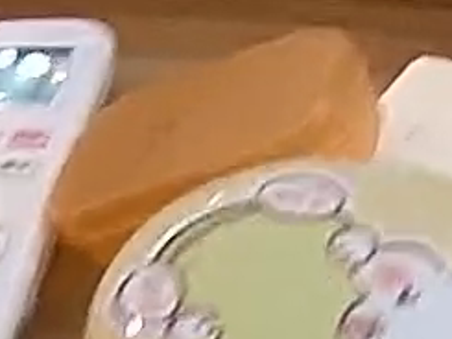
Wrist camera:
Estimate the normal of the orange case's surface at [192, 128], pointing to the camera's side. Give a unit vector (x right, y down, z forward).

[-0.52, -0.66, -0.54]

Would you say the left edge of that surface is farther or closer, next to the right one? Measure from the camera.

Farther.

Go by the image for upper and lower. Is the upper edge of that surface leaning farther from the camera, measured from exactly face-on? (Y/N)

Y

